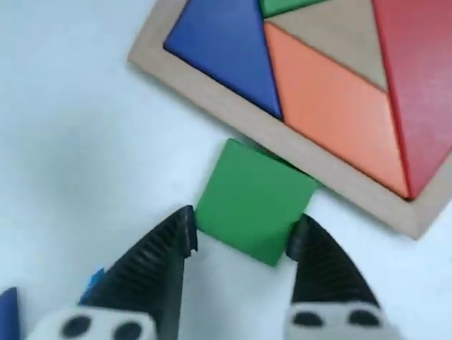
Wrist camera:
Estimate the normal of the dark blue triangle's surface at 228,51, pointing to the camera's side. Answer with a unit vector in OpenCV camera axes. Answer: [-0.10, 0.12, -0.99]
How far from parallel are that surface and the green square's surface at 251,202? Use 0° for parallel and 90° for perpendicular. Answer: 3 deg
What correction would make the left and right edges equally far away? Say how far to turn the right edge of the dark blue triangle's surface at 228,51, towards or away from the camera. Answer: turn it 6 deg away from the camera
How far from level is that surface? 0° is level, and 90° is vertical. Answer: 1 deg
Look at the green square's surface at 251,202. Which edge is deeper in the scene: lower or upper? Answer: lower
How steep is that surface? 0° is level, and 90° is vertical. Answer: 4 deg
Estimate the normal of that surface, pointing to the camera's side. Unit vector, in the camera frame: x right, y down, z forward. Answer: [-0.15, 0.14, -0.98]
